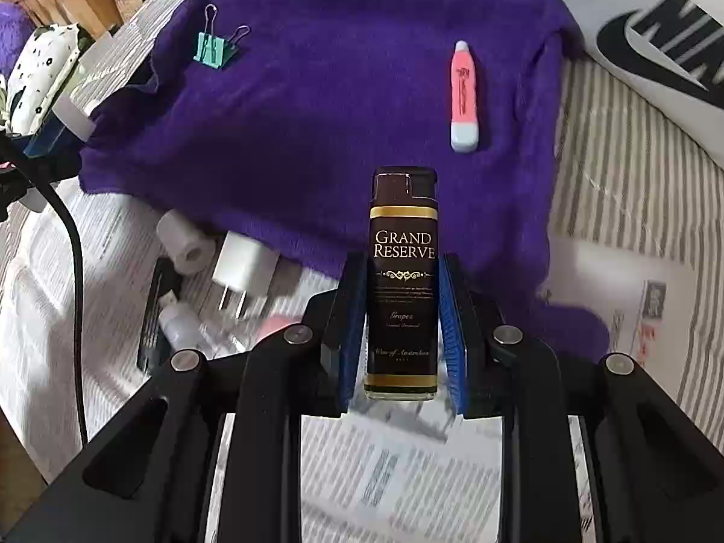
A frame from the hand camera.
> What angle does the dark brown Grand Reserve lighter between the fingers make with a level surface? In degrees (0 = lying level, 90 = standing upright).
5 deg
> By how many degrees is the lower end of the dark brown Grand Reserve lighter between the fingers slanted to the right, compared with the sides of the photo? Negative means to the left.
-1
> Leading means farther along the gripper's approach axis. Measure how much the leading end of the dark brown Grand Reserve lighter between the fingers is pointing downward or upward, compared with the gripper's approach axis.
Up by 51 deg
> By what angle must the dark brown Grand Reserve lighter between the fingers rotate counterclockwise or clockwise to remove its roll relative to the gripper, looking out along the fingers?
Turn it CCW by 2 deg
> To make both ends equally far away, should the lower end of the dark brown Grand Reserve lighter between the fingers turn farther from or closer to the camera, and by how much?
Turn it farther from the camera by 7 deg
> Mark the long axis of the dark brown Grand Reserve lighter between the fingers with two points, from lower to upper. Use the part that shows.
[399, 400] and [405, 167]
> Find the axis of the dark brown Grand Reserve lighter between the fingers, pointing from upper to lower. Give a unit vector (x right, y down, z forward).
[-0.06, 0.99, -0.14]
